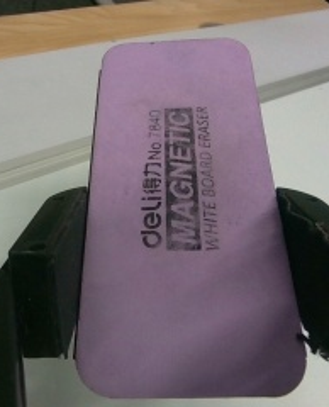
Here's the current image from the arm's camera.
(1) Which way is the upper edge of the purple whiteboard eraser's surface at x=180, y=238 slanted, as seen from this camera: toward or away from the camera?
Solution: away from the camera
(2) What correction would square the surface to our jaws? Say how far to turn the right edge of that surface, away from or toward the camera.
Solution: turn it away from the camera by 2°
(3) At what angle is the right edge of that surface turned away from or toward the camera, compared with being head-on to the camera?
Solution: away from the camera by 3°
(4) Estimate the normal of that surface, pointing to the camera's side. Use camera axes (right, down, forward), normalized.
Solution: [0.01, -0.40, -0.92]
